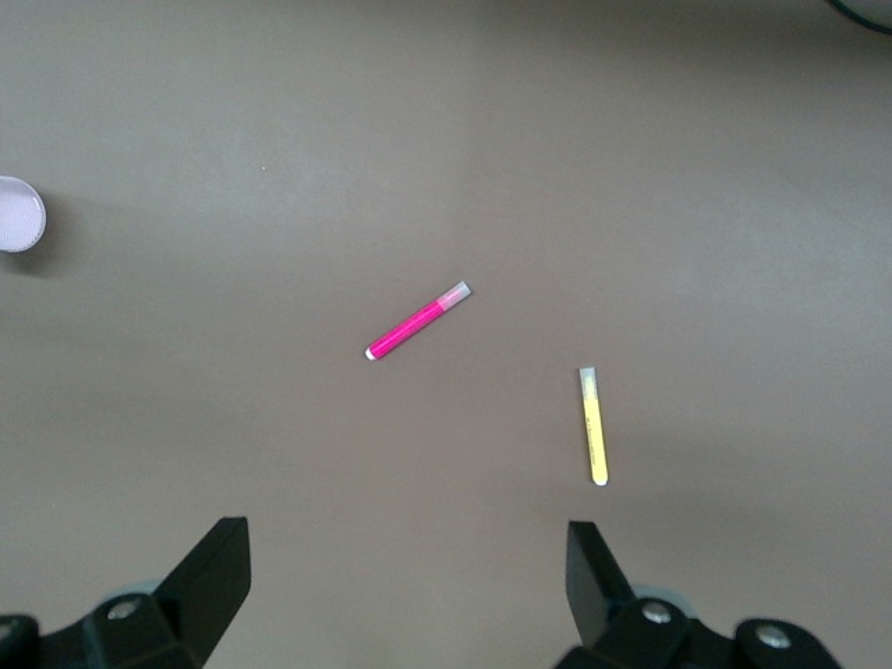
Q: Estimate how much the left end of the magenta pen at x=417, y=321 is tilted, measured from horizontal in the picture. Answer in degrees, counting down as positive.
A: 35
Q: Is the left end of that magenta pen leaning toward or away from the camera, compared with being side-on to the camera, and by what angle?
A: 5 deg away from the camera
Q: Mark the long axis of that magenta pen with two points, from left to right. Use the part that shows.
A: x=367, y=357 and x=468, y=286
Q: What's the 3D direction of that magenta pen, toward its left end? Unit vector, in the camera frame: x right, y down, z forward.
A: (-0.82, 0.57, 0.05)
